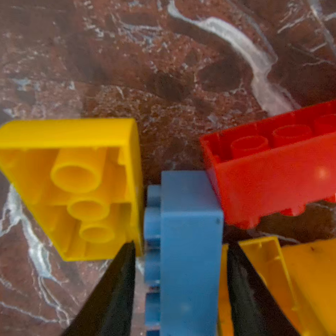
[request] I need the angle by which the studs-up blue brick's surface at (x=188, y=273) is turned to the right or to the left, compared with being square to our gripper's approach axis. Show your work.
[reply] Normal (right, down, forward): x=-0.01, y=0.35, z=-0.94
Fingers: x=0.03, y=-0.60, z=0.80
Result: To the right by 2 degrees.
